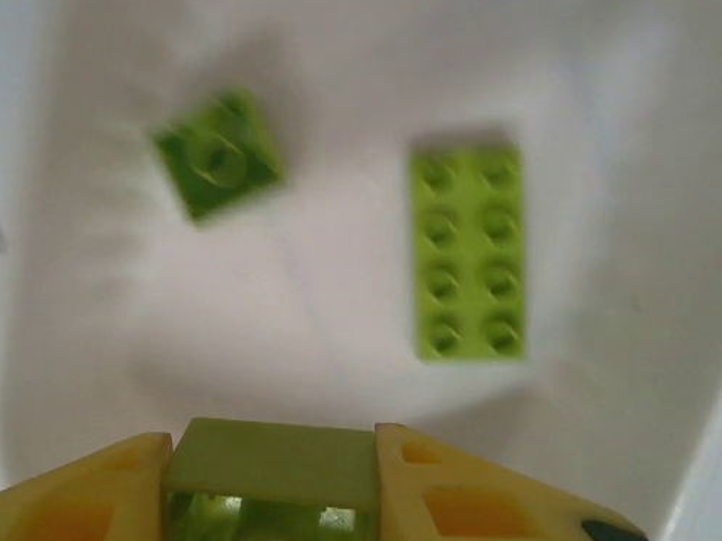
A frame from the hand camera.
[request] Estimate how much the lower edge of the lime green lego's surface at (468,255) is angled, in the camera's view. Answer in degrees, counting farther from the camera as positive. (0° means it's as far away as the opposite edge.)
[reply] 10
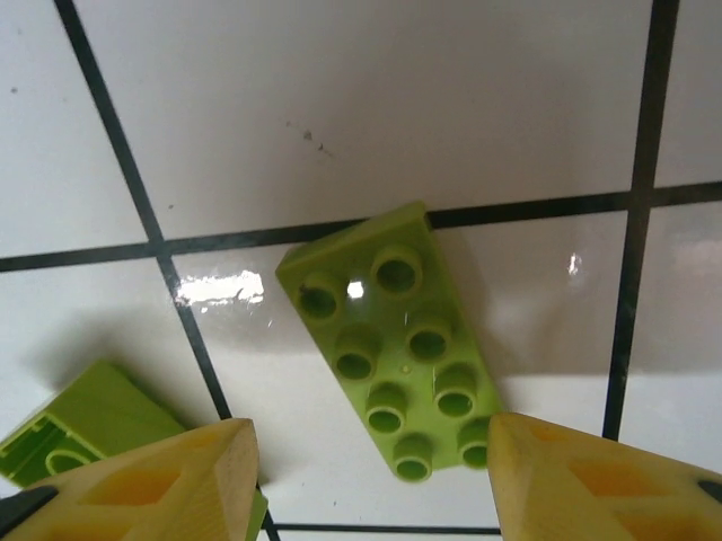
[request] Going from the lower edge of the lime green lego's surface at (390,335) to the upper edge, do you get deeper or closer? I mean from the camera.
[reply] closer
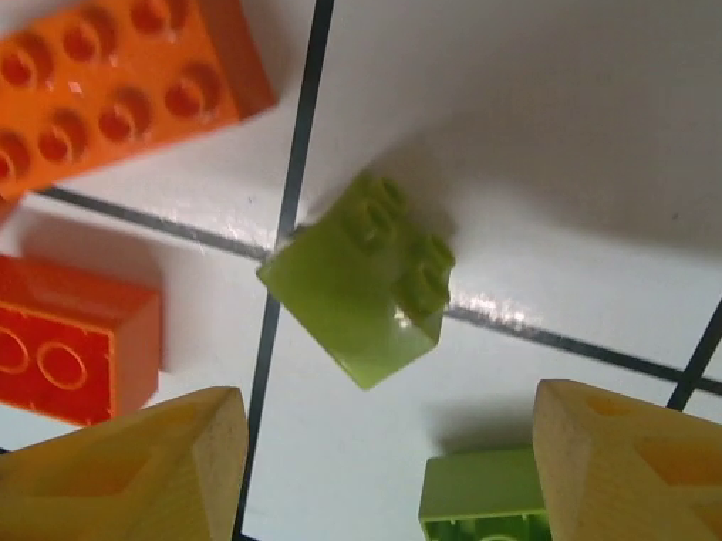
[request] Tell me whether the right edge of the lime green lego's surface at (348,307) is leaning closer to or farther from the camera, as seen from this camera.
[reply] closer
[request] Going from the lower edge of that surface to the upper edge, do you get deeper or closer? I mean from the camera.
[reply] closer
